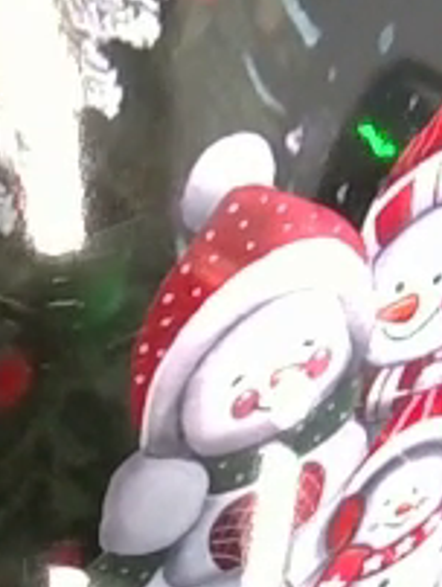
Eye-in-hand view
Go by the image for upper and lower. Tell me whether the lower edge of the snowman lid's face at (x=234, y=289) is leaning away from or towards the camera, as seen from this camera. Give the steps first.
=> Normal (right, down, forward): (0.66, 0.39, -0.64)
Result: away
